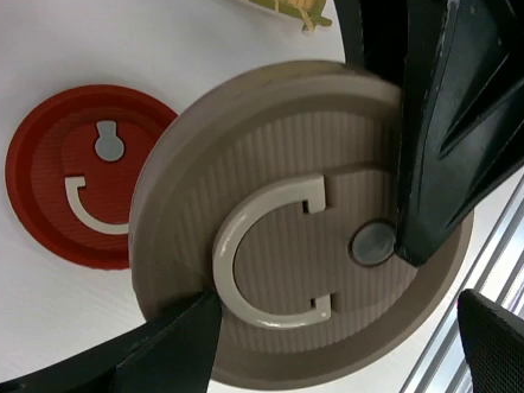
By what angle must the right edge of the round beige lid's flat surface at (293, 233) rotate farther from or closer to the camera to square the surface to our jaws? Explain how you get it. Normal (right, down, forward): x=0.21, y=0.37, z=-0.91
Line between the fingertips: x=0.99, y=-0.01, z=-0.17
Result: turn it 21 deg closer to the camera
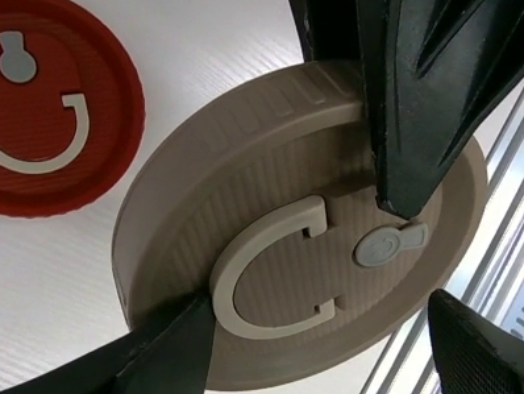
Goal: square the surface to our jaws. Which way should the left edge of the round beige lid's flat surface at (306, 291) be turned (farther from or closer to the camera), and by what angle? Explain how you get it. Normal (right, down, forward): x=0.38, y=0.57, z=-0.73
Line between the fingertips: x=0.99, y=-0.01, z=-0.12
Result: turn it 27 deg farther from the camera
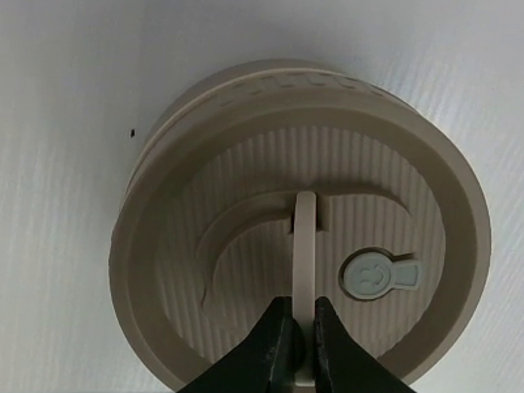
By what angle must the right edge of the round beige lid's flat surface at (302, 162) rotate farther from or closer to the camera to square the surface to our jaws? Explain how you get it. Normal (right, down, forward): x=0.07, y=0.38, z=-0.92
Line between the fingertips: x=1.00, y=-0.01, z=-0.09
Result: turn it 9 deg closer to the camera
